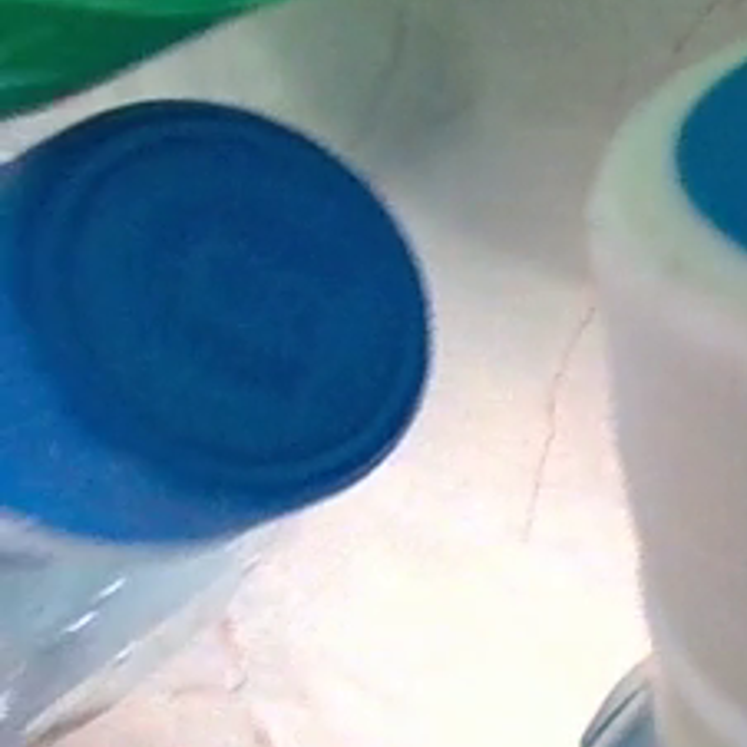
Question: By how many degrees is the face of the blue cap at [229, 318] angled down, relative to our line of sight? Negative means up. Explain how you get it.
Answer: Normal (right, down, forward): (0.44, -0.18, -0.88)
Result: -13

